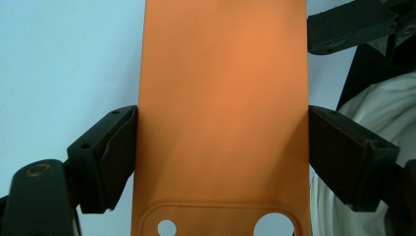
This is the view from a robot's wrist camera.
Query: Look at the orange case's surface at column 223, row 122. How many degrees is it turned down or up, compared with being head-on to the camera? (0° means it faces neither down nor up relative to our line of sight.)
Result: up by 5 deg
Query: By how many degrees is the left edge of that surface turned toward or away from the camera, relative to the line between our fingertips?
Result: toward by 1 deg
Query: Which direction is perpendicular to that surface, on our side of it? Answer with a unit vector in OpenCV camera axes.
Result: x=0.02, y=-0.11, z=-0.99
